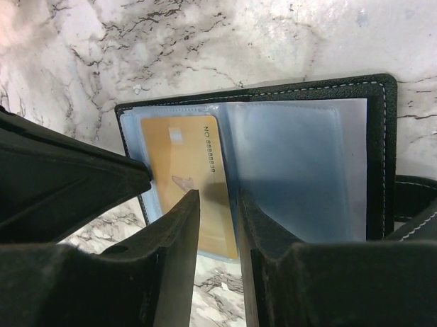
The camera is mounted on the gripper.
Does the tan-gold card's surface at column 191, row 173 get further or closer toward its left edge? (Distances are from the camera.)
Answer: further
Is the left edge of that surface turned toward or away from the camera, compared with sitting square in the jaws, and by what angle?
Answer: 31 deg away
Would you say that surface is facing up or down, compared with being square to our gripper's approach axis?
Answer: up
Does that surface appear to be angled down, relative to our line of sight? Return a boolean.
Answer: true
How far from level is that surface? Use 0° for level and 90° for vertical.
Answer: 3 deg
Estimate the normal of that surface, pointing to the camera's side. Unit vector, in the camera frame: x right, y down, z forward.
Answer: [-0.54, 0.34, -0.77]
